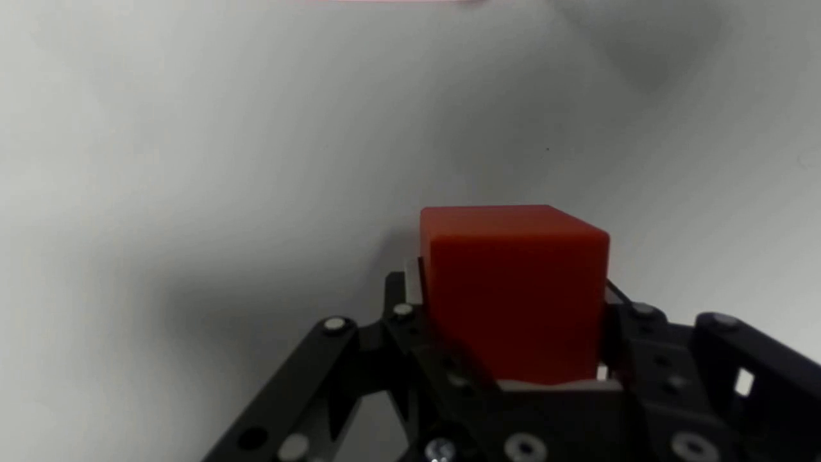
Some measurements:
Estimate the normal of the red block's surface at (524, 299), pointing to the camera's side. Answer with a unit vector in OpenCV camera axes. (0.02, 0.27, -0.96)
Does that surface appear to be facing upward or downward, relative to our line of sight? Down.
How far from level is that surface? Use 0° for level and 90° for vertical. 5 deg.
